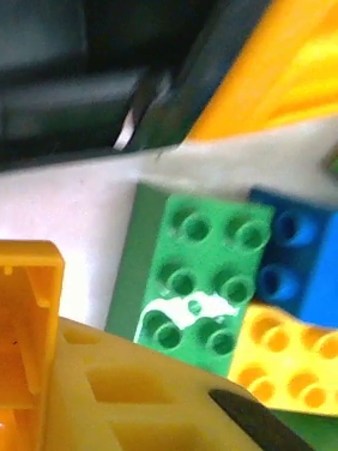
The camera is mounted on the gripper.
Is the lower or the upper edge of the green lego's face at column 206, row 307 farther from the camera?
The lower edge
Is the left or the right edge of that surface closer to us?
The left edge
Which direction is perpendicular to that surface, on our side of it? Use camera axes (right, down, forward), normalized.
[0.41, 0.26, -0.87]
